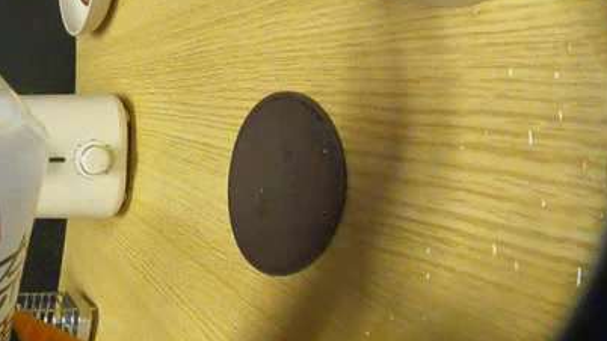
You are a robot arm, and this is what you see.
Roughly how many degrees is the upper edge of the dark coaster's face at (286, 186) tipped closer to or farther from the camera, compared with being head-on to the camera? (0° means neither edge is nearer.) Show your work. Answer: Normal (right, down, forward): (-0.76, 0.00, -0.65)
Result: 1 degree closer to the camera
